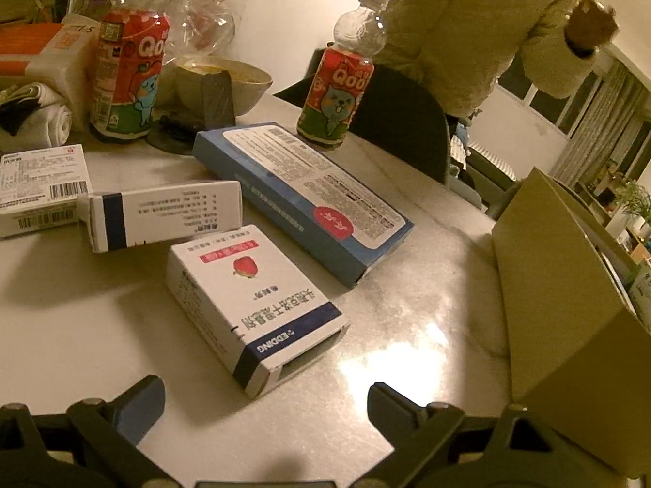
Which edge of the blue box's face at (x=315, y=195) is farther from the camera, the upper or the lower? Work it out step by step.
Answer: Normal (right, down, forward): [0.44, -0.70, -0.56]
Result: Upper
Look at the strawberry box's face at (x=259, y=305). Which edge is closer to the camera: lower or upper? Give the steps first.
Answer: Normal (right, down, forward): [0.40, -0.73, -0.56]
Result: Lower
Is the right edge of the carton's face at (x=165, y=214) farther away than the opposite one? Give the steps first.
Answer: Normal (right, down, forward): [0.69, 0.19, -0.69]
Result: Yes
